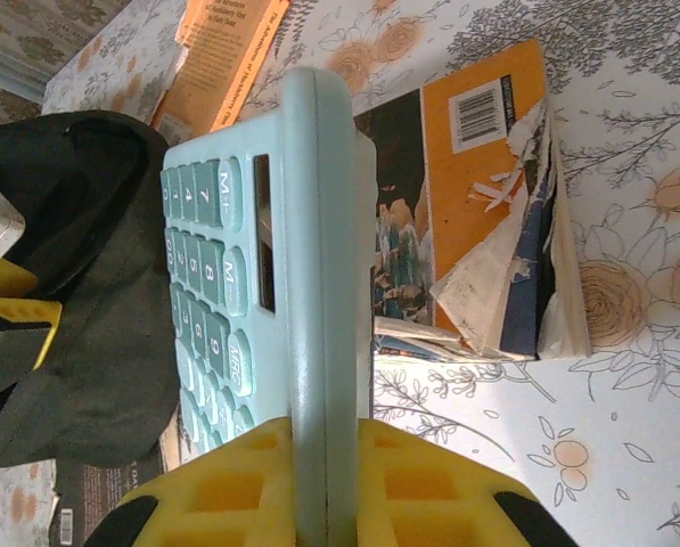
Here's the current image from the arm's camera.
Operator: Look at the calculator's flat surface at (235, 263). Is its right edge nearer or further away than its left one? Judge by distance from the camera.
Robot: Nearer.
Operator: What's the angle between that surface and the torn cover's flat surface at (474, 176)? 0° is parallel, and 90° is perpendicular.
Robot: 27°.
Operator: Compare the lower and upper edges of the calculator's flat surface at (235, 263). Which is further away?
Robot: The lower edge.
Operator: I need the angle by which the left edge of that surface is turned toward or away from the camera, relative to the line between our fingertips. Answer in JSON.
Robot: {"direction": "away", "degrees": 61}
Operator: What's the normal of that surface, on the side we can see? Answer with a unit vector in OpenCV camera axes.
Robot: x=-0.85, y=0.11, z=-0.52
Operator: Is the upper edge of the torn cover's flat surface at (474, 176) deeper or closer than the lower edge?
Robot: Deeper.
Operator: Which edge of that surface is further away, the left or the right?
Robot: The left edge.
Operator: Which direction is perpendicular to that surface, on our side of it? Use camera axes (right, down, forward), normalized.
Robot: x=-0.61, y=-0.22, z=-0.76
